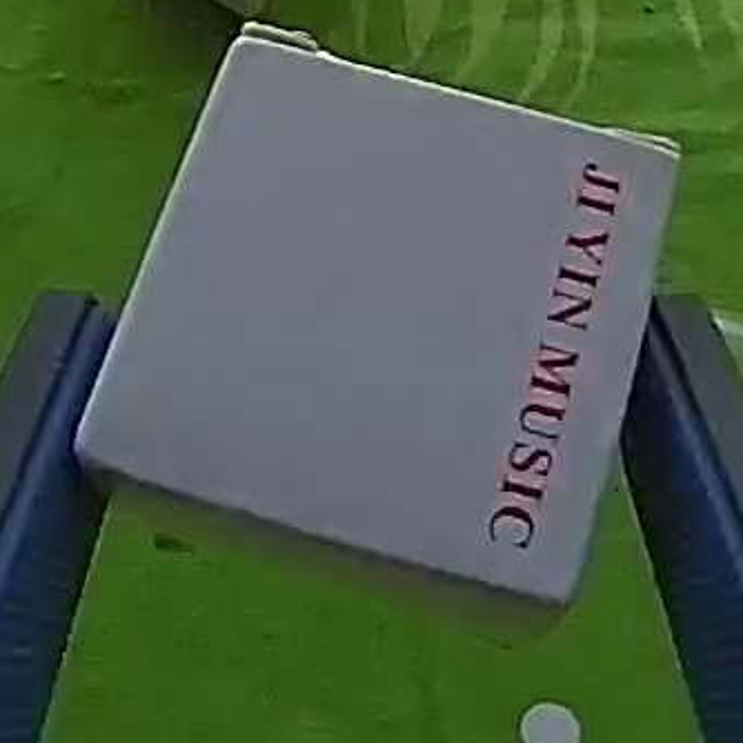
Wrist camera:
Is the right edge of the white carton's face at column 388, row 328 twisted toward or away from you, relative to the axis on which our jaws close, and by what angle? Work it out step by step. Normal (right, down, forward): (0.04, -0.29, -0.96)
Line between the fingertips: (1.00, 0.00, 0.02)
Result: Away by 1°.
